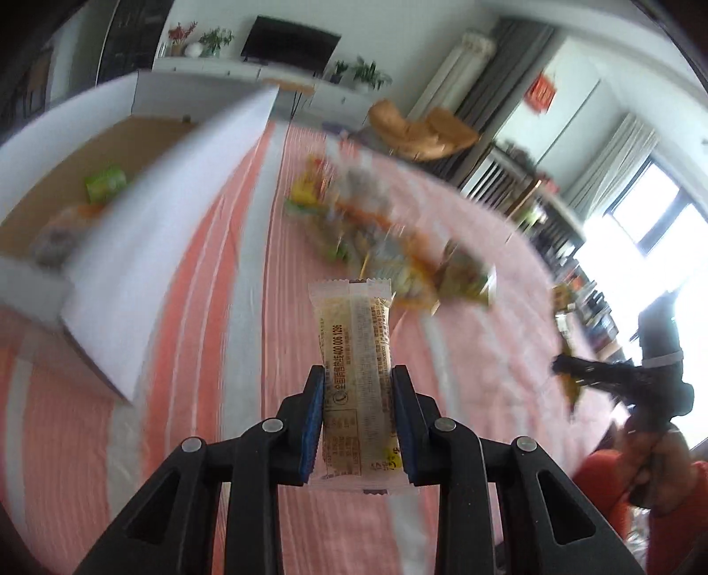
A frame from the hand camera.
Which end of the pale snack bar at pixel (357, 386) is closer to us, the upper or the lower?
lower
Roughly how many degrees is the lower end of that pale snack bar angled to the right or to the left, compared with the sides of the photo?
3 deg right
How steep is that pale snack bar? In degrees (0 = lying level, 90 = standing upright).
7 deg
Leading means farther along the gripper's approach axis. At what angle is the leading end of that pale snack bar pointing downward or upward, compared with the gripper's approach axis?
44 deg up
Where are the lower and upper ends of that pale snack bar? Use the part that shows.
(362, 491) and (351, 279)
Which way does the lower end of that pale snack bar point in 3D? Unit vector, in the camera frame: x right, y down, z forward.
[0.04, 0.83, -0.56]
